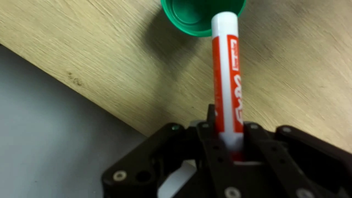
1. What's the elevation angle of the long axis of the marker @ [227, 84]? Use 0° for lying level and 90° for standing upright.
25 degrees
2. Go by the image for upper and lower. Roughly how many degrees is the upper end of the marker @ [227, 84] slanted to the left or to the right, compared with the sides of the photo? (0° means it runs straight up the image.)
3 degrees left
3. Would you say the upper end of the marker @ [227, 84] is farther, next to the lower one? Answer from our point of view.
yep
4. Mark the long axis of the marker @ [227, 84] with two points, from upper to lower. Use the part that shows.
[224, 11] and [231, 154]
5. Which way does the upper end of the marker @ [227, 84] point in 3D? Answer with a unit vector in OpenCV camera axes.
x=-0.02, y=-0.99, z=0.12
